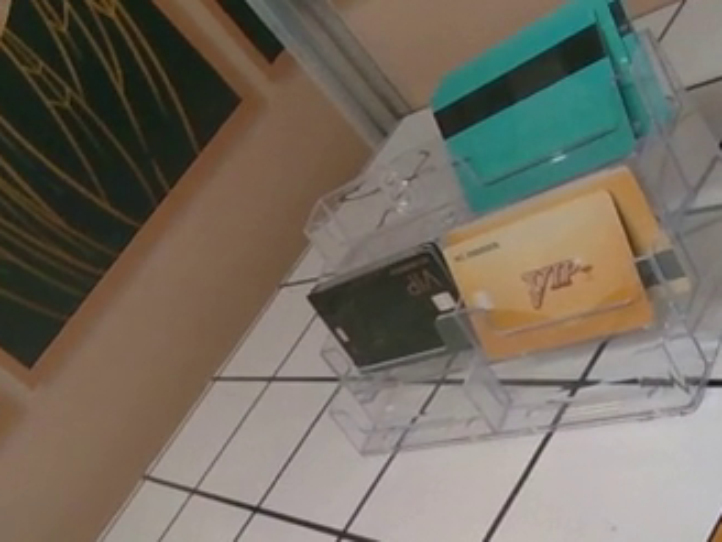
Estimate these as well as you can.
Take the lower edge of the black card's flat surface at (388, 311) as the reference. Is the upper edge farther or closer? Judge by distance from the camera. Closer
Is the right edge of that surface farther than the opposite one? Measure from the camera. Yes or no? No
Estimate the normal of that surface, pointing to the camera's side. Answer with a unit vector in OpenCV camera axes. (-0.64, 0.39, -0.66)
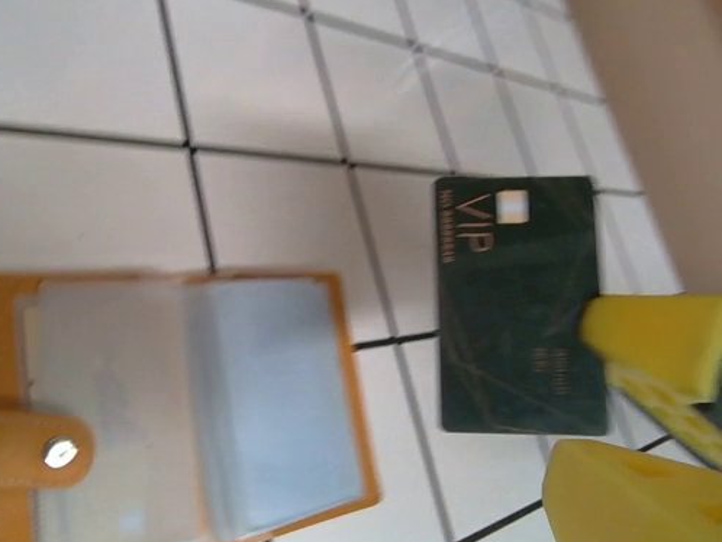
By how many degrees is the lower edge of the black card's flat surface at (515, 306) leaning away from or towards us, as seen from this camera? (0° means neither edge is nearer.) 3 degrees towards
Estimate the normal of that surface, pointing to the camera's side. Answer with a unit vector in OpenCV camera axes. (0.00, -0.11, -0.99)
